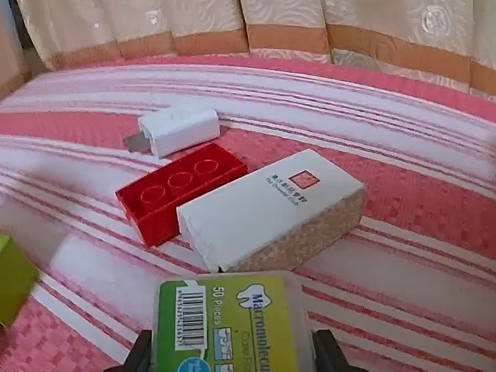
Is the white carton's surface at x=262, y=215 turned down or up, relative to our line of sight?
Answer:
up
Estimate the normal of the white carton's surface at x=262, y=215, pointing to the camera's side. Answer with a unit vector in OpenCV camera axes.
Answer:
x=-0.08, y=-0.75, z=-0.66
